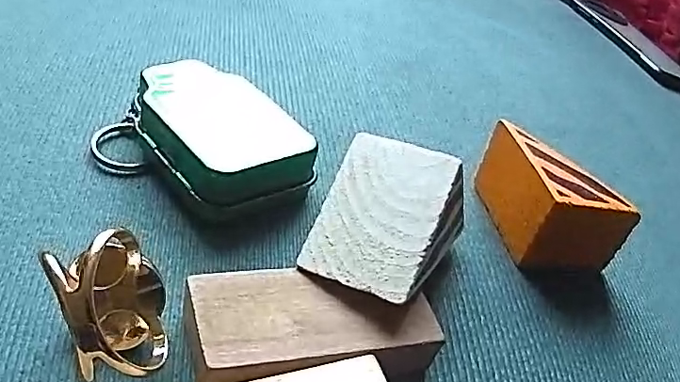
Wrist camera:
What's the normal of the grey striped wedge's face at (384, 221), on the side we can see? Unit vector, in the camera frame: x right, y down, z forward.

(-0.20, -0.49, -0.85)

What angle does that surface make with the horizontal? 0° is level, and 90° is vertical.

32 degrees

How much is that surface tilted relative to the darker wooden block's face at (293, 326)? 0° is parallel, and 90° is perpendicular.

32 degrees

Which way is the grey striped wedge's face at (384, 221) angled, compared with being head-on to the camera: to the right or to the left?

Left

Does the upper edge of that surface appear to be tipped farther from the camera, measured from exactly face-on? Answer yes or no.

Yes

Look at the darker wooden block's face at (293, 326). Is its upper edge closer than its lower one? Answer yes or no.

No

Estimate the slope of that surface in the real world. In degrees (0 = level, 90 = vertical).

2 degrees

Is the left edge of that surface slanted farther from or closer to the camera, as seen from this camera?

Closer

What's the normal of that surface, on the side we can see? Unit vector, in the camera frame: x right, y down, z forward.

(0.24, -0.74, -0.62)

